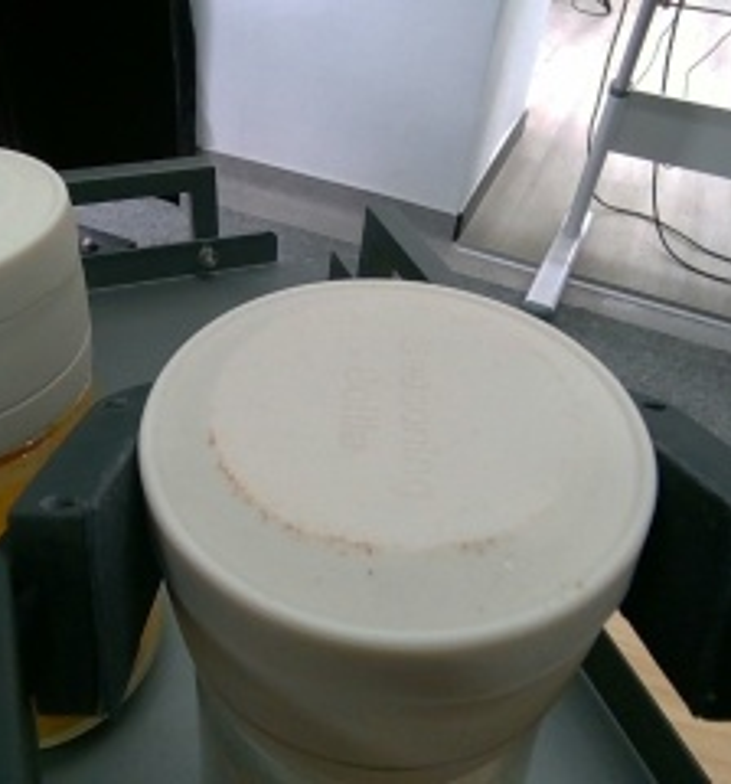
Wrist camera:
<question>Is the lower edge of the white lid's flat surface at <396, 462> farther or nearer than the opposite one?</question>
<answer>Nearer</answer>
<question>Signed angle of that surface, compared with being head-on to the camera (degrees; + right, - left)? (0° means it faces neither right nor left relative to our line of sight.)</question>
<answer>7</answer>
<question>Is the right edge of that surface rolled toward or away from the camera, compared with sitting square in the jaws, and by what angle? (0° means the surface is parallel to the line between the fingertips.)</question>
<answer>0 degrees</answer>
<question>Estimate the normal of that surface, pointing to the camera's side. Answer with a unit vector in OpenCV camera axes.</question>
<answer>[0.06, -0.72, -0.69]</answer>
